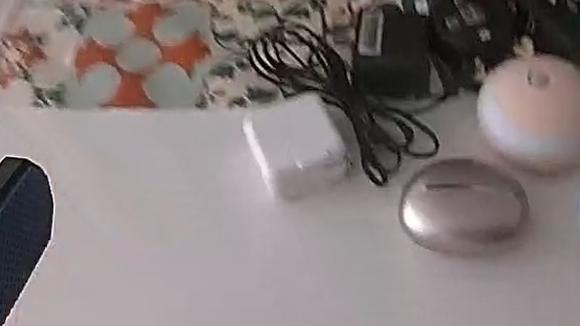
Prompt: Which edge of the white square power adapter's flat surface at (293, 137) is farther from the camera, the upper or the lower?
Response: upper

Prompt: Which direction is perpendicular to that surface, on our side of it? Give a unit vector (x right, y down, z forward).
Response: (-0.14, -0.50, -0.86)

